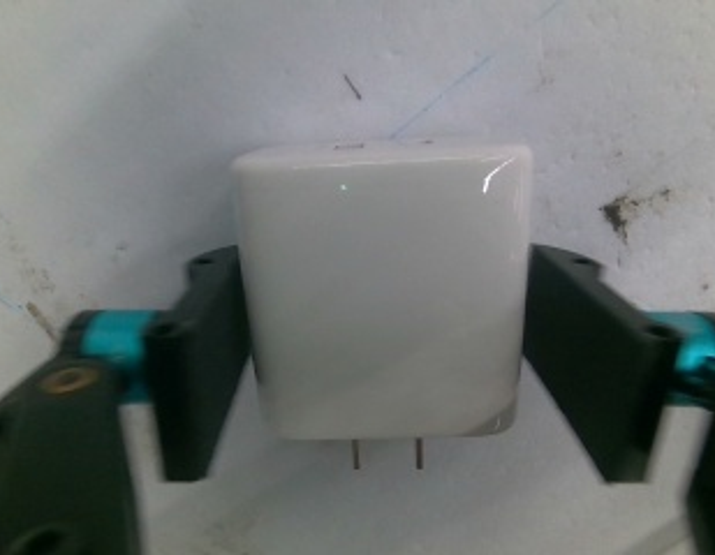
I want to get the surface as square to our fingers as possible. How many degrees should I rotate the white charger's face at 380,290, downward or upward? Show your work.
Normal (right, down, forward): (-0.05, 0.30, -0.95)
Fingers: (-0.03, -0.30, 0.95)
Result: 0 degrees.
